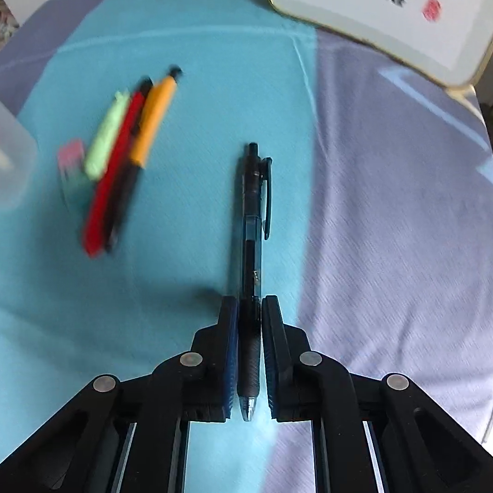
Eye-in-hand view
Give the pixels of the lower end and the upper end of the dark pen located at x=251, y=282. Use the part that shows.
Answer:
x=246, y=420 and x=256, y=143
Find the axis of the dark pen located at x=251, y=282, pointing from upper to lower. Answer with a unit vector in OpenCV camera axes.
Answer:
[-0.04, 0.95, -0.32]
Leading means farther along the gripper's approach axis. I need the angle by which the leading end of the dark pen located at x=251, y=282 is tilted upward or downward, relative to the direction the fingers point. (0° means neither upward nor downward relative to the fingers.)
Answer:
54 deg up
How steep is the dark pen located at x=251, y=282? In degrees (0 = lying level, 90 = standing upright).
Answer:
6 deg
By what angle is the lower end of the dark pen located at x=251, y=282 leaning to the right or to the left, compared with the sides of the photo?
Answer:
2 deg left
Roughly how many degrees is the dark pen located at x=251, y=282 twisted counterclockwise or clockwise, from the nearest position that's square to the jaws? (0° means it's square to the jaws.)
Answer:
3 deg CW
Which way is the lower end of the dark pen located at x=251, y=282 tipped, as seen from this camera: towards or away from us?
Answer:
towards
